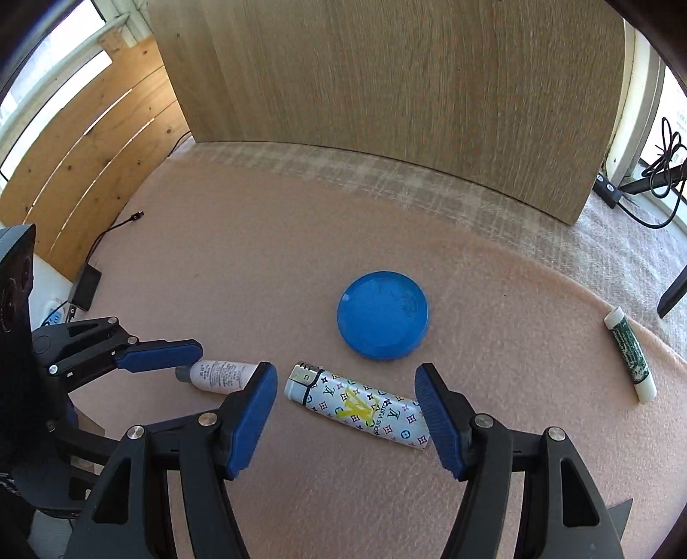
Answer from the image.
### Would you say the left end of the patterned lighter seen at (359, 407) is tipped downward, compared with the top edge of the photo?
No

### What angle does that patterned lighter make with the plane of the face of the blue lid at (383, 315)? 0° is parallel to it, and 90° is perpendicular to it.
1 deg

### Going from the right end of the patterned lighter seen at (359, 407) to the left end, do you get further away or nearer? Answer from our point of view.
Further away

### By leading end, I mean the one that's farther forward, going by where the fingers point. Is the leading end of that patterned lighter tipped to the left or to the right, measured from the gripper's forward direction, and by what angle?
64 deg to the left

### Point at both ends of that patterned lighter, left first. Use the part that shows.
(289, 376) and (431, 433)

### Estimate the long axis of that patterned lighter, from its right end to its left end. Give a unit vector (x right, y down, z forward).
x=-0.89, y=-0.24, z=0.40

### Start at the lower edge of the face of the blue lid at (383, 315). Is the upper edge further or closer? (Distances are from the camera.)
Further

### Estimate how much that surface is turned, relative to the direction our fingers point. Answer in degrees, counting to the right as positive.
-18

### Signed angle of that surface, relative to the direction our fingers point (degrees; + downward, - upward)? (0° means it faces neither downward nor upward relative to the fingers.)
-37

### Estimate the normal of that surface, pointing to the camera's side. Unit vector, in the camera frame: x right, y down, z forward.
x=-0.25, y=-0.44, z=-0.86

